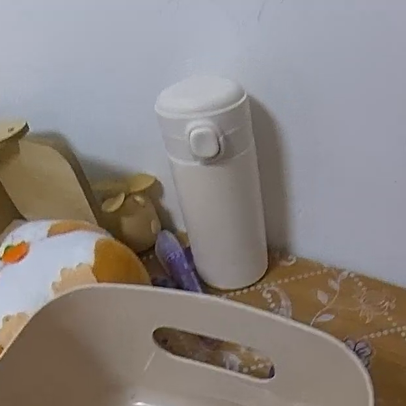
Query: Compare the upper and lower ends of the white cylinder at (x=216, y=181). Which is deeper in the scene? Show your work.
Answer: Ends: upper (x=191, y=77); lower (x=238, y=288)
Axis, lower to upper (right, down, forward): x=-0.18, y=-0.78, z=-0.60
Result: the lower end
